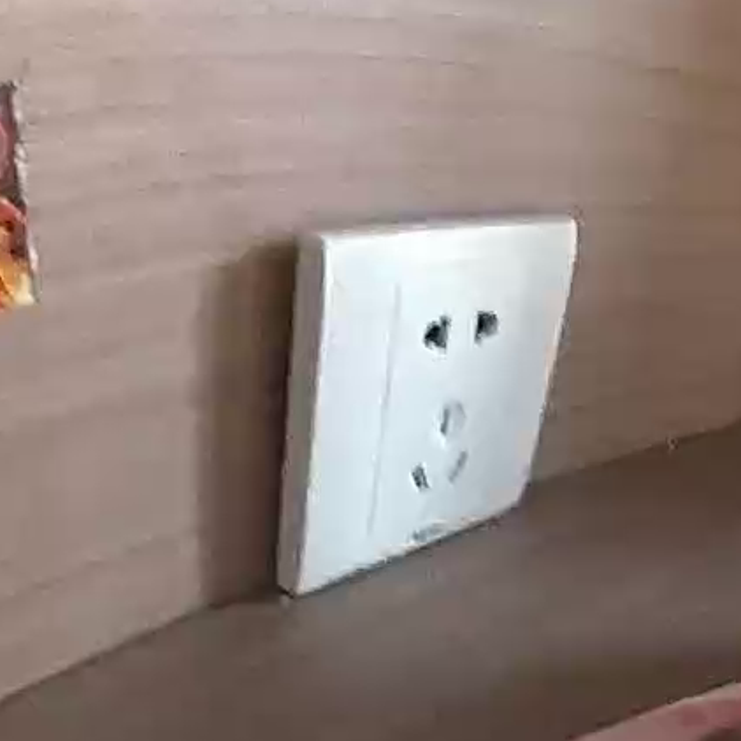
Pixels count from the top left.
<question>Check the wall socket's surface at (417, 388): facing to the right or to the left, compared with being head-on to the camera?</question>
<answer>To the right.</answer>
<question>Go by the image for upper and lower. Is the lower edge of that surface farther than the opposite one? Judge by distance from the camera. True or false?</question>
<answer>True.</answer>
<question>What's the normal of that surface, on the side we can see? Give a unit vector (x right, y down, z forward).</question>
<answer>[0.71, 0.29, -0.64]</answer>
